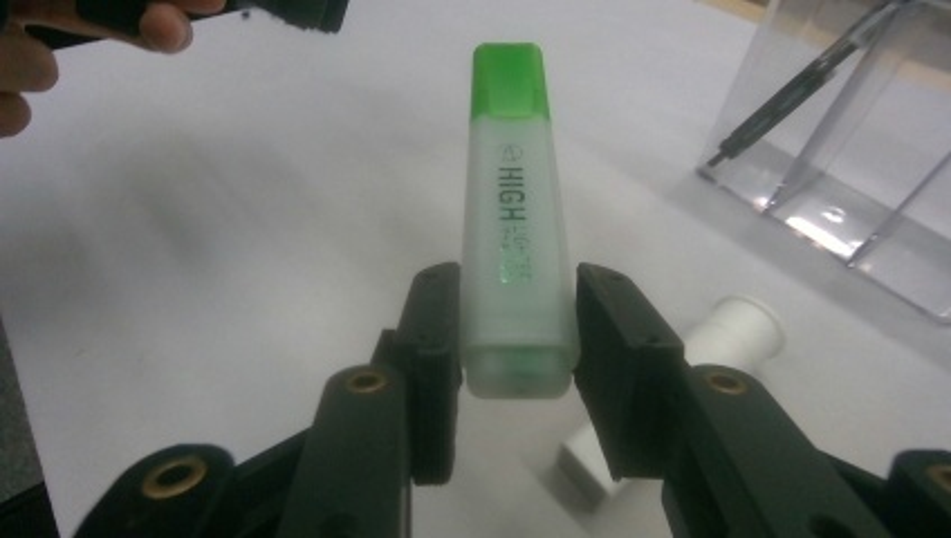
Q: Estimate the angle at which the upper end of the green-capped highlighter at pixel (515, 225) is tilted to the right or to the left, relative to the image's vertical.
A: Left by 4°
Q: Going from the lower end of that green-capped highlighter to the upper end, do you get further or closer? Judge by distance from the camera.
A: Further
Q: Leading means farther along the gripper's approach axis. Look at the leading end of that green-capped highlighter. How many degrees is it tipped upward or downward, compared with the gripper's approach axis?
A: Up by 36°
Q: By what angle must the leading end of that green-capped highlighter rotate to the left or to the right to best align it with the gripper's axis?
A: 0°
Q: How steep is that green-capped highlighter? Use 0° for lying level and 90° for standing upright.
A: 3°
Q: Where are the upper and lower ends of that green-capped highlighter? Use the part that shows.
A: (502, 43) and (527, 397)
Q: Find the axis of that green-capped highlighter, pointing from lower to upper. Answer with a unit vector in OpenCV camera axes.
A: [0.00, -0.80, 0.60]
